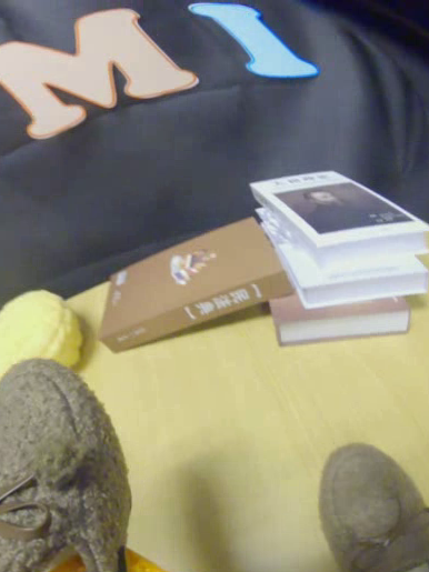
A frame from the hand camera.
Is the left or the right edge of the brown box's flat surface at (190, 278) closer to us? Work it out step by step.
Normal (right, down, forward): (-0.42, -0.72, -0.55)
Result: right
